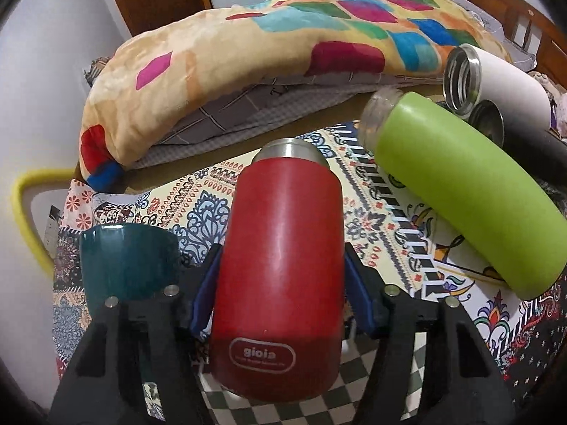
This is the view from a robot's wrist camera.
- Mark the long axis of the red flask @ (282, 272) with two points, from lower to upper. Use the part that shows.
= (271, 402) and (293, 139)
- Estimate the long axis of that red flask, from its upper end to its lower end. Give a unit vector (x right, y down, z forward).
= [-0.08, 0.90, -0.44]
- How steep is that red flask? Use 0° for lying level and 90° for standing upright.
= 1 degree
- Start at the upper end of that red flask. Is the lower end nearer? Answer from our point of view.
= Yes
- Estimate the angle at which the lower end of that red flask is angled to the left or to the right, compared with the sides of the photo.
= Left by 5 degrees
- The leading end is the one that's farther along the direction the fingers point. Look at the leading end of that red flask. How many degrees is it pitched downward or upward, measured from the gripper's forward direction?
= Up by 43 degrees
